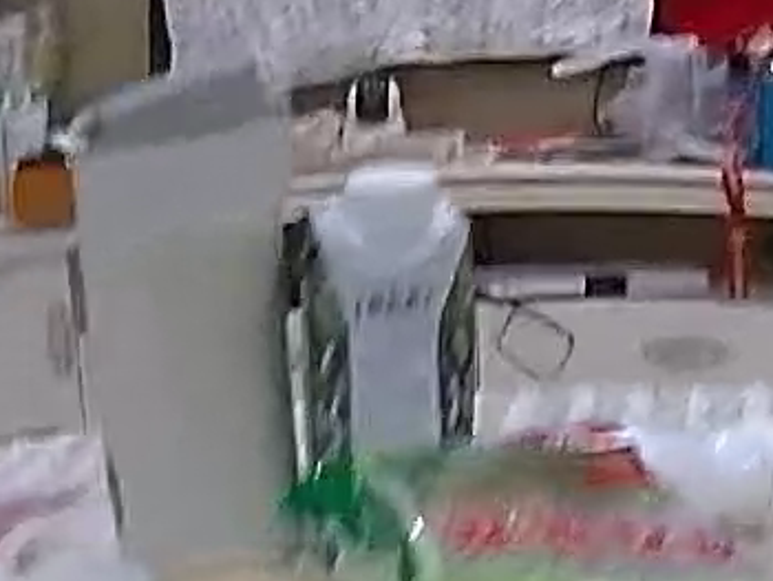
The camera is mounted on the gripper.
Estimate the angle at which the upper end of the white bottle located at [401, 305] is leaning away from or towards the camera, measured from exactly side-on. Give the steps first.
Ends: upper [383, 162]; lower [422, 450]
Axis, lower to upper (right, down, forward): (-0.16, -0.97, -0.17)
Result: Towards the camera by 10 degrees
